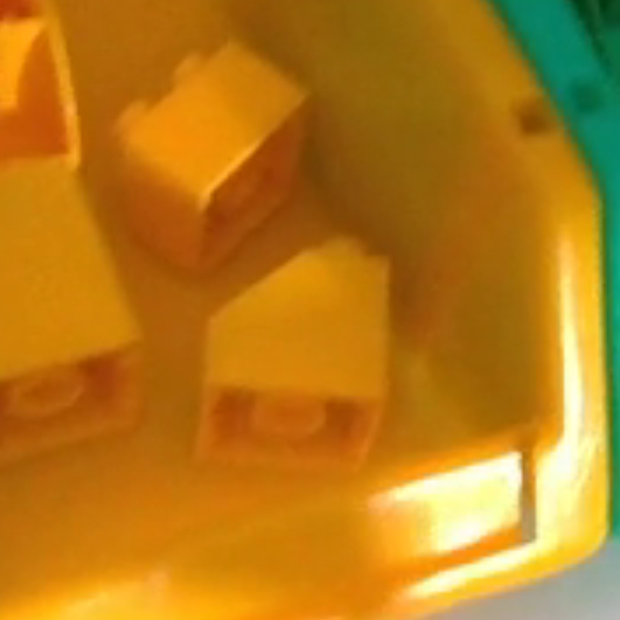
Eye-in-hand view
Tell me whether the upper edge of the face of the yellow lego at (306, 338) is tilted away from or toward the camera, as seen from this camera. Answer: Away
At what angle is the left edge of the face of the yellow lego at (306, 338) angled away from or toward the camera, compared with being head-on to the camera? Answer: 7 degrees toward
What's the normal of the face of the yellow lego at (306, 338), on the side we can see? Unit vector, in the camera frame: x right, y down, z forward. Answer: [0.12, -0.48, -0.87]
